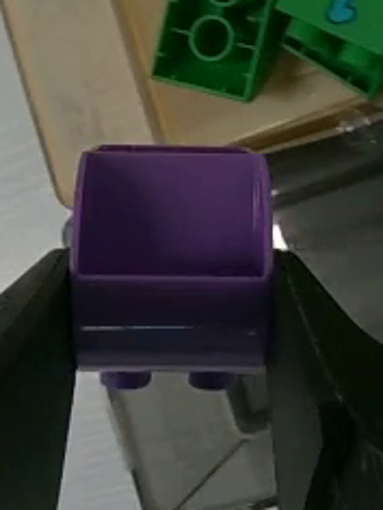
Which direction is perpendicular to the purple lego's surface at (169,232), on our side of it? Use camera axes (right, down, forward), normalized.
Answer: (0.04, -0.18, -0.98)
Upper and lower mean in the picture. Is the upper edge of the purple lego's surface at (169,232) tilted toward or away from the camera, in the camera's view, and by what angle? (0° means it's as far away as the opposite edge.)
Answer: away from the camera by 12°
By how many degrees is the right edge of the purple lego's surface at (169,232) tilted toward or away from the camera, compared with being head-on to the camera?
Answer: away from the camera by 1°
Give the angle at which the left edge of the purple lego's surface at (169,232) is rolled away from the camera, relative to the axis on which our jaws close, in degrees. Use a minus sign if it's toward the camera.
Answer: -4
